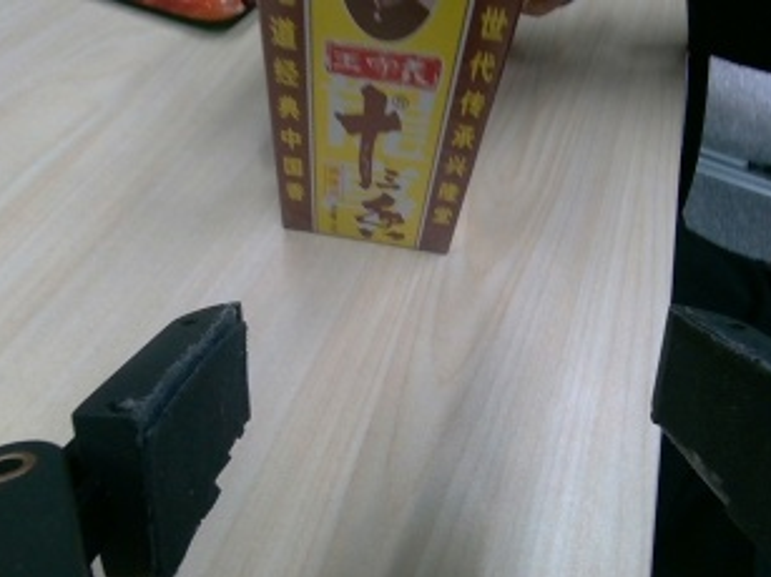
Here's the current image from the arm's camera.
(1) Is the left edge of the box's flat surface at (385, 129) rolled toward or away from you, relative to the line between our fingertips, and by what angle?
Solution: 6° away.
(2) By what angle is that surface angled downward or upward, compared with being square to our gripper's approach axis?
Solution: 37° down.
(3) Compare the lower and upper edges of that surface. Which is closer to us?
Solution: Upper.
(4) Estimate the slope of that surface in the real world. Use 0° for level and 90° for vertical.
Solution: 89°.
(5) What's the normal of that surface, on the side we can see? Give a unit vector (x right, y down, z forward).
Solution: x=-0.13, y=0.80, z=-0.59
